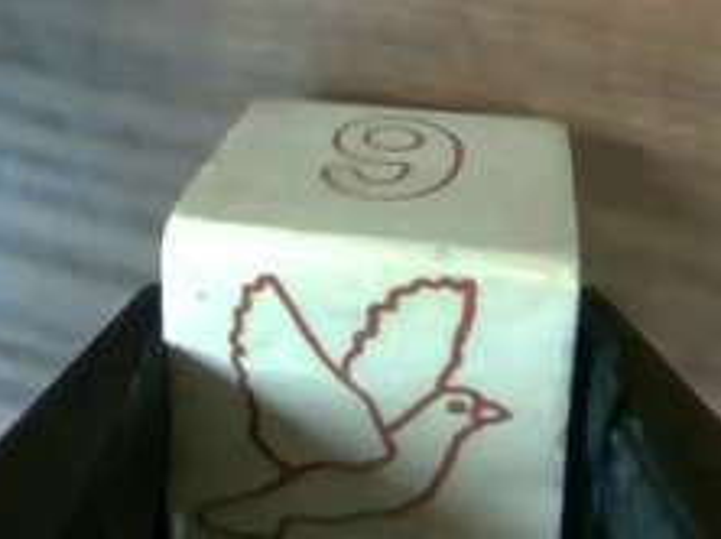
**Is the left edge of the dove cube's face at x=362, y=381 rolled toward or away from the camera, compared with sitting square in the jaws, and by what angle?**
6° away from the camera

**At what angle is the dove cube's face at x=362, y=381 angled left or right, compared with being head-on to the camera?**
8° left

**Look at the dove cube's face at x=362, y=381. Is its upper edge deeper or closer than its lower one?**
Closer

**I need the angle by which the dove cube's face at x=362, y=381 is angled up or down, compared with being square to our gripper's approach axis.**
15° up

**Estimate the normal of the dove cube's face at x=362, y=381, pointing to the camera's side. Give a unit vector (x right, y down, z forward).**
[-0.12, 0.44, -0.89]

